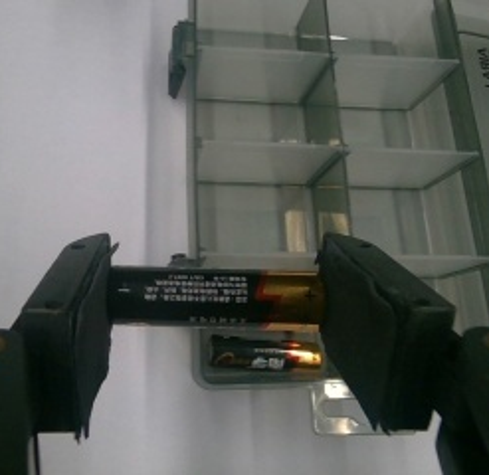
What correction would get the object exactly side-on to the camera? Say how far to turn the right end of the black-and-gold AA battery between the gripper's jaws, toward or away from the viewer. turn it toward the viewer by 5 degrees
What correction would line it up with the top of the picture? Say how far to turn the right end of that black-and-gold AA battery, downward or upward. turn it up by 2 degrees
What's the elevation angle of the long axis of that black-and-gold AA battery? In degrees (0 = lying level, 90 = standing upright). 4 degrees
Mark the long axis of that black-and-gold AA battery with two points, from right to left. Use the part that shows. column 323, row 303 and column 107, row 295
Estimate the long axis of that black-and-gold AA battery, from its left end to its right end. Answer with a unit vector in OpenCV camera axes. (0.99, 0.04, 0.15)
